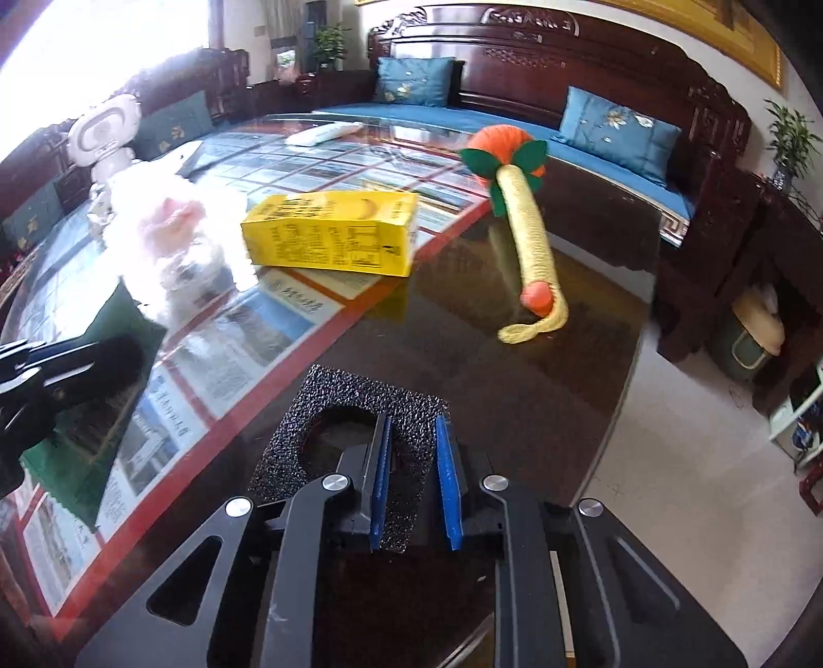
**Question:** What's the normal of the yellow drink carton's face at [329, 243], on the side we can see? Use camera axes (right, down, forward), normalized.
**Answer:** [-0.16, 0.63, -0.76]

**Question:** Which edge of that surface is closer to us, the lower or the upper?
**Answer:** upper

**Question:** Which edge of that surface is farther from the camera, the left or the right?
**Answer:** left

